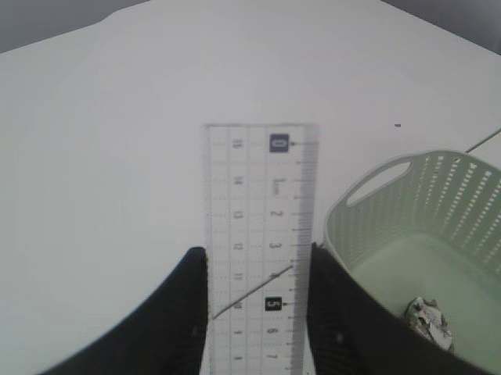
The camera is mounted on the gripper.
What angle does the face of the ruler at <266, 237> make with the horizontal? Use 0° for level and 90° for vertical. 58°
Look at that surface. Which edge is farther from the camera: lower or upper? the lower edge
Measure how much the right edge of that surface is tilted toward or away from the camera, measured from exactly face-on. 7° away from the camera
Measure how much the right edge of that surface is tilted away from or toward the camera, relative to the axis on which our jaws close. 4° away from the camera
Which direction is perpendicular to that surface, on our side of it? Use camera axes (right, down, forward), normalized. [0.07, 0.30, -0.95]
